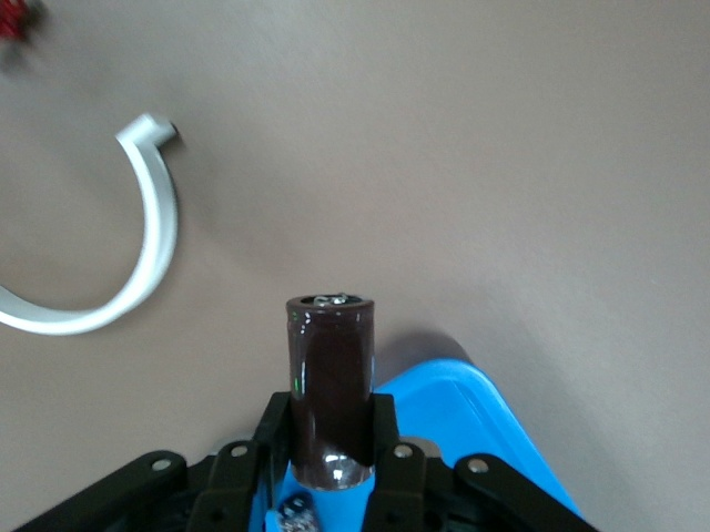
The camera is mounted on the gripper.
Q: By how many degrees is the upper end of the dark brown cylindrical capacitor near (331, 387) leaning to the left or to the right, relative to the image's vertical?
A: to the left by 3°
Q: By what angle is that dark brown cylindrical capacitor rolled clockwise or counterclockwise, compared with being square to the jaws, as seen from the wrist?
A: counterclockwise by 2°
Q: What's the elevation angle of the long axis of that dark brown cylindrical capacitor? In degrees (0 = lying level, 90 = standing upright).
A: 7°
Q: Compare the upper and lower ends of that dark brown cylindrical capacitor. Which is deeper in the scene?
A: the lower end
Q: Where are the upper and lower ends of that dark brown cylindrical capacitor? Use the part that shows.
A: (325, 295) and (337, 488)
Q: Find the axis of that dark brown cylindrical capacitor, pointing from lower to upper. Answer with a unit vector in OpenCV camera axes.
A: [-0.05, -0.99, -0.09]
